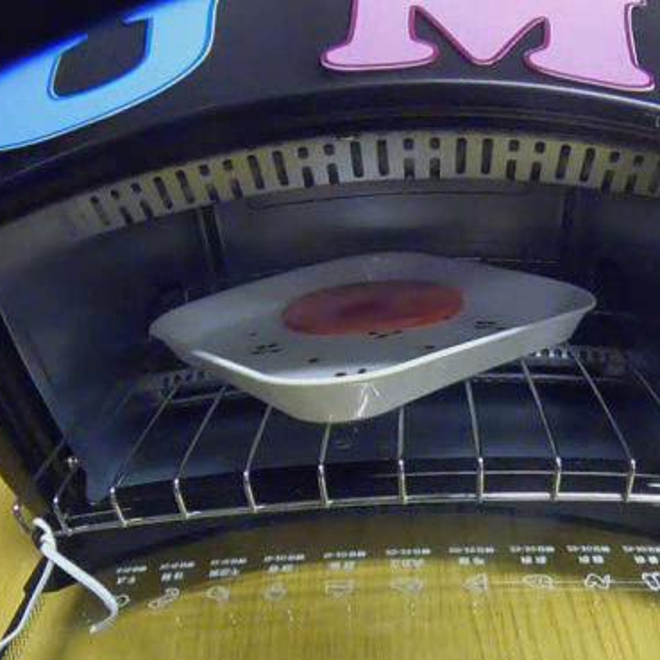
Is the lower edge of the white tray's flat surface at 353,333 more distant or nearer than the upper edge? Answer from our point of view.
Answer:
nearer
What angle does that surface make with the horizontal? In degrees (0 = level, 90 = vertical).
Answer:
2°
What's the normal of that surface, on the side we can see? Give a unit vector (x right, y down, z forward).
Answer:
(-0.12, -0.91, -0.40)
